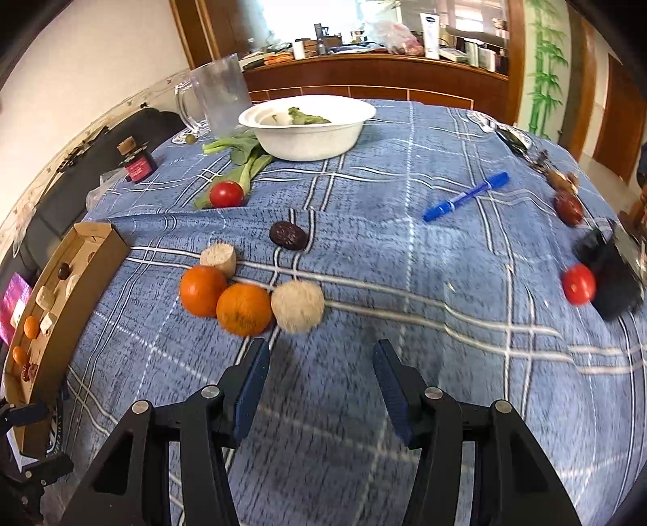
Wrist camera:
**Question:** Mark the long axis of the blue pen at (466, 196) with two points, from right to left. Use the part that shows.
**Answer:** (508, 174) and (423, 220)

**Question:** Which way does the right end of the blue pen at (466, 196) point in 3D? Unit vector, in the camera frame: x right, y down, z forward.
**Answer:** [0.86, -0.46, 0.20]

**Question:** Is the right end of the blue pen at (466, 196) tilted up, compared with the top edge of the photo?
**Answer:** yes

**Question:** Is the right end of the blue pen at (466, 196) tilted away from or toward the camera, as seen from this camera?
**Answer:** away

